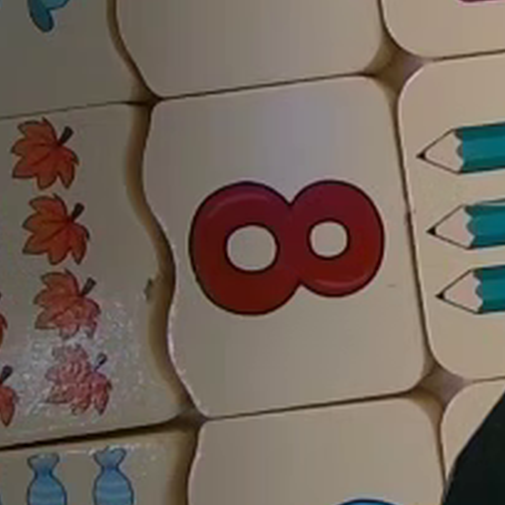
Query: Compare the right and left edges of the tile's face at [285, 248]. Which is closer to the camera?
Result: the right edge
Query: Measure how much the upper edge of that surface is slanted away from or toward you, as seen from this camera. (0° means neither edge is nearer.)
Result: toward me by 6°
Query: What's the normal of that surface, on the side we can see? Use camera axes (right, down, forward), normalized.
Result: (-0.40, 0.10, -0.91)
